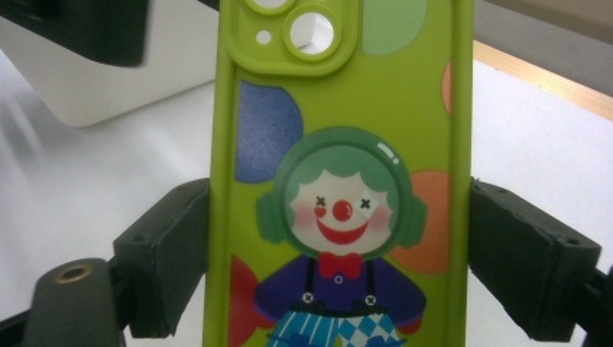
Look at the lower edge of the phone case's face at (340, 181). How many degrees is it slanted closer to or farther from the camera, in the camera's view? 0°.
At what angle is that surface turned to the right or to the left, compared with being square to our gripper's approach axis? 4° to the left.
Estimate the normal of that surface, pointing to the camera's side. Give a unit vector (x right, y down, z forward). [-0.05, -0.02, -1.00]
